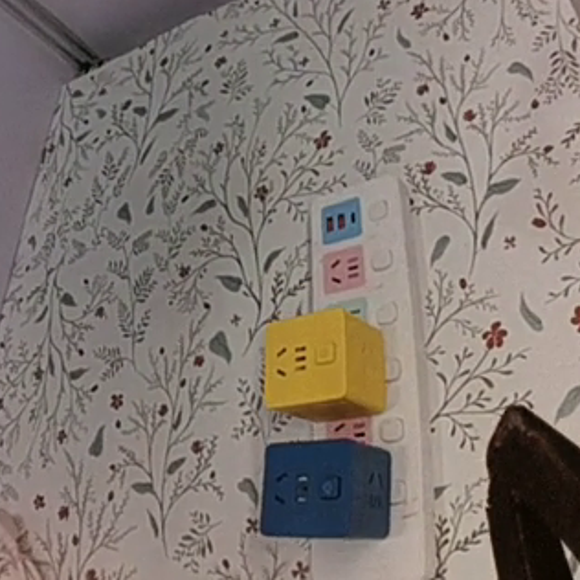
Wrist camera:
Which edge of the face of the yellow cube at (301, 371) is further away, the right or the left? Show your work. Normal (right, down, forward): x=-0.54, y=-0.32, z=-0.78
Result: the left edge
